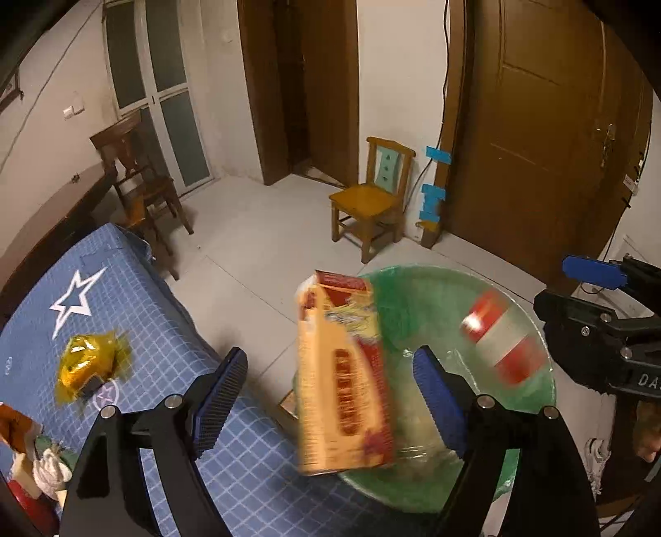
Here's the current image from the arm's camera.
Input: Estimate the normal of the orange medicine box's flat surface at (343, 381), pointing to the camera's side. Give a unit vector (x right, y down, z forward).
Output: [0.30, -0.67, -0.68]
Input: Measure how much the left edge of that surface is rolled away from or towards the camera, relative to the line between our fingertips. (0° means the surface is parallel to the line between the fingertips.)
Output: 17 degrees towards the camera
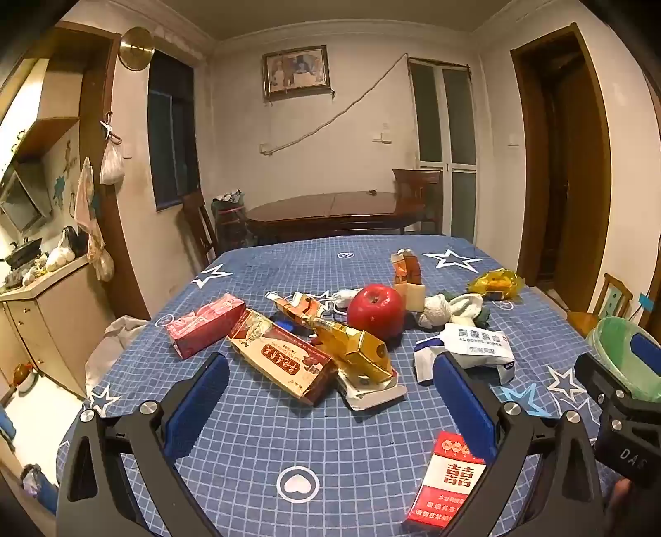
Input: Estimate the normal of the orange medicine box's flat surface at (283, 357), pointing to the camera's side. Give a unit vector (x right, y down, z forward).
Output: [-0.35, -0.69, -0.63]
